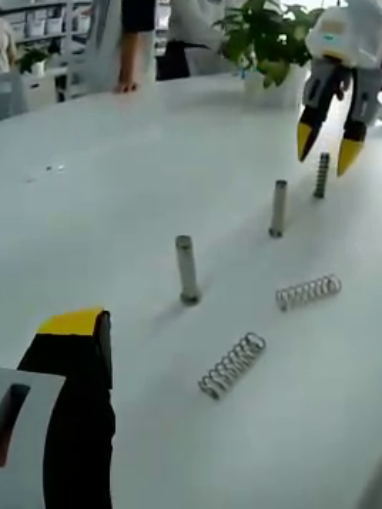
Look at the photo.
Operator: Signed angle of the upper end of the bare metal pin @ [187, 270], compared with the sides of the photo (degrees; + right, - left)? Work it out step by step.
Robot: Ends: upper [182, 235]; lower [193, 304]
Result: -9
